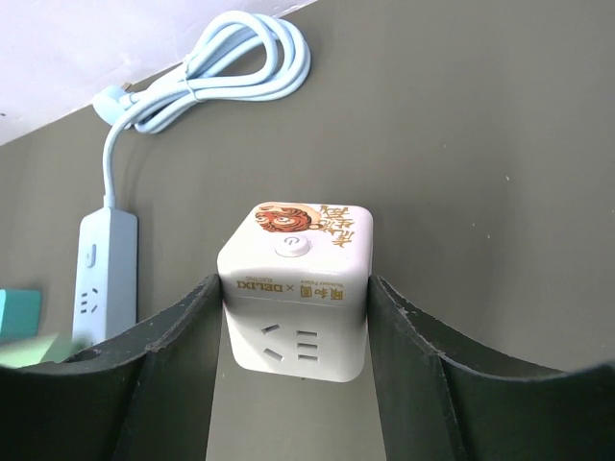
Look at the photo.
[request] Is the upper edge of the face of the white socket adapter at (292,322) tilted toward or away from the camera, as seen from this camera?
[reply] toward
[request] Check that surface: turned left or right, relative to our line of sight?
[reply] left
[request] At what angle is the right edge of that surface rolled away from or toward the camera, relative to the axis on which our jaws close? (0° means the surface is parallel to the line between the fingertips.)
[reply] 13 deg toward
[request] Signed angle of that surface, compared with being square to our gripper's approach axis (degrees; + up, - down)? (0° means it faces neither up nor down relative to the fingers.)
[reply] 17
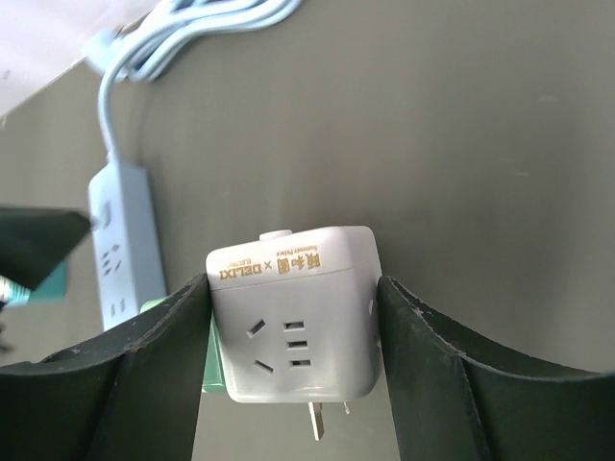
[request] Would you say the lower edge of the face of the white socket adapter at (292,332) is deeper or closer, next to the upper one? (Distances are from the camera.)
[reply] deeper
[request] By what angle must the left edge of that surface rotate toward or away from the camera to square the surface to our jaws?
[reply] turn it 19 deg toward the camera
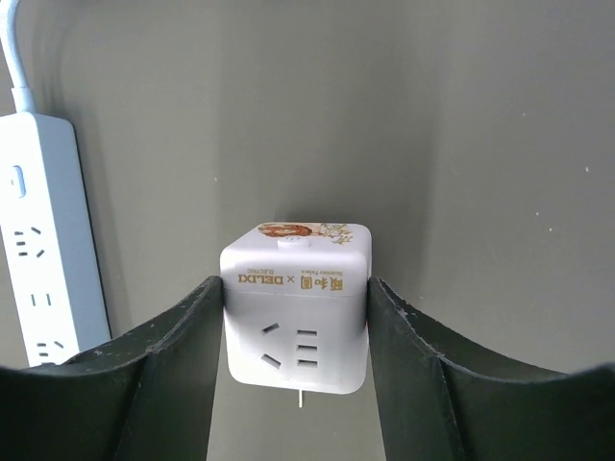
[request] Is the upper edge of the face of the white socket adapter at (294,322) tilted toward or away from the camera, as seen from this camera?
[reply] toward
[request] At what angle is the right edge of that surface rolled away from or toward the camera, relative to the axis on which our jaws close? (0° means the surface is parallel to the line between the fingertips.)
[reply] 12 deg toward
